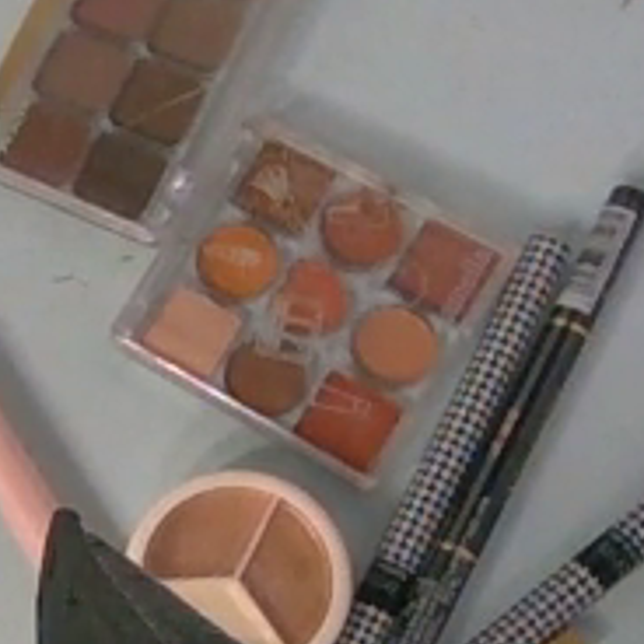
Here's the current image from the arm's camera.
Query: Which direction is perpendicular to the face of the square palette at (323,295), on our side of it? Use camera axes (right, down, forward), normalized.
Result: (0.06, -0.24, -0.97)
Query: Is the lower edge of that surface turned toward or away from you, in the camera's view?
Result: Toward me.
